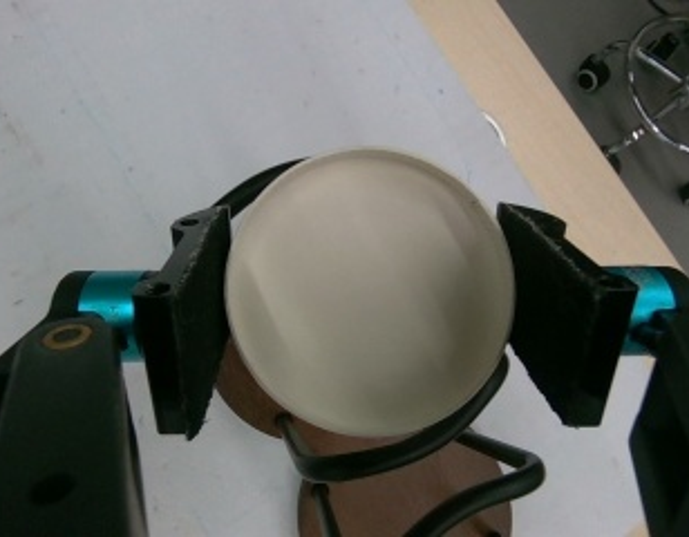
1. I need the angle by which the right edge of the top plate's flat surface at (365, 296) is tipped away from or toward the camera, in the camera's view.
4° away from the camera
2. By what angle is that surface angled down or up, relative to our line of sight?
0°
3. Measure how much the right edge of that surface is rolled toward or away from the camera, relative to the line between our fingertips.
2° toward the camera
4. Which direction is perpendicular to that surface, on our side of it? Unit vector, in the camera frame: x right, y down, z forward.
(0.02, -0.06, -1.00)
